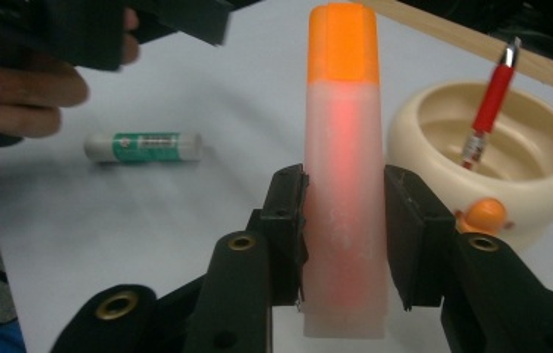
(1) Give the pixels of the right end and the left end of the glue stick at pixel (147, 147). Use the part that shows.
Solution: (202, 146) and (85, 148)
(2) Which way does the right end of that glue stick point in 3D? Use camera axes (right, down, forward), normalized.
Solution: [0.99, -0.01, -0.11]
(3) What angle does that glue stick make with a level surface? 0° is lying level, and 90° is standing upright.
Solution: 0°
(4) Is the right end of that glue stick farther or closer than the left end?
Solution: closer
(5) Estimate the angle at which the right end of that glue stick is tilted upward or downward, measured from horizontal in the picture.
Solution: 1° upward
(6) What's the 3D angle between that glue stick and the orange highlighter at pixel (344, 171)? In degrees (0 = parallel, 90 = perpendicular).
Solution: 89°
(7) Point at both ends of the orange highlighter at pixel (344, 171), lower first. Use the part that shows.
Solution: (345, 337) and (342, 3)
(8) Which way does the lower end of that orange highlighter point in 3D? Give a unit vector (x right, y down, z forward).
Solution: [-0.03, 0.98, -0.18]
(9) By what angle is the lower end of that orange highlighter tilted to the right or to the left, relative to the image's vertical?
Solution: 1° to the right
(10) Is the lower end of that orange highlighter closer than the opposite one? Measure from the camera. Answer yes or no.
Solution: yes
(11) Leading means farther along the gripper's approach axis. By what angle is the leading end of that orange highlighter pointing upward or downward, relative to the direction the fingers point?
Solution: 61° upward
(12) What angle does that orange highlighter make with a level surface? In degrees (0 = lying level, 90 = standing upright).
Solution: 29°
